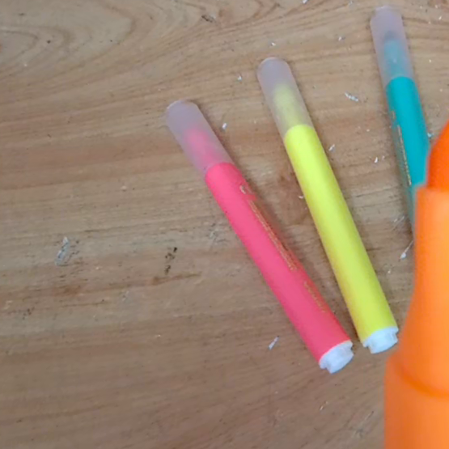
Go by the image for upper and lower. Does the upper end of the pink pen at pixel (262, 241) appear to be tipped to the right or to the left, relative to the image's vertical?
Left
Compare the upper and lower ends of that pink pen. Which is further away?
Upper
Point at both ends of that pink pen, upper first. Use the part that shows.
(173, 102) and (343, 366)
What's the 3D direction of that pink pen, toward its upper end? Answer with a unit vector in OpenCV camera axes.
[-0.46, -0.73, 0.50]
